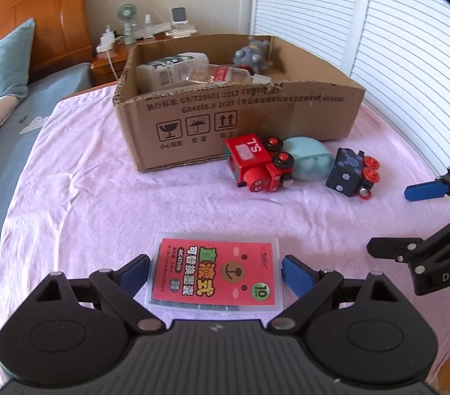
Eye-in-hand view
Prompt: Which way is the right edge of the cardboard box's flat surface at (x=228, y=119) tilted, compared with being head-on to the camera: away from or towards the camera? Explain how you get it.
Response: Normal (right, down, forward): x=0.29, y=0.76, z=-0.58
Result: away

